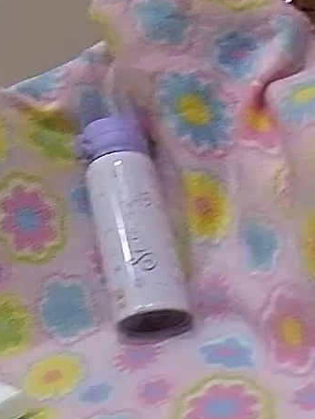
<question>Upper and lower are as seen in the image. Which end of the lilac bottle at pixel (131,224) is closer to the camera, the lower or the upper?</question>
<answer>lower</answer>
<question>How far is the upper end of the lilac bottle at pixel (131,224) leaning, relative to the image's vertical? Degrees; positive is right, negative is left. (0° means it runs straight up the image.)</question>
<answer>-14</answer>
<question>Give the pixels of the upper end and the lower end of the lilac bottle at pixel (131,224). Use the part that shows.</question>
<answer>(101,114) and (158,337)</answer>
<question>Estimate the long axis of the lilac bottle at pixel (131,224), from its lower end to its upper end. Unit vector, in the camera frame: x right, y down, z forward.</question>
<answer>(-0.21, -0.85, 0.48)</answer>
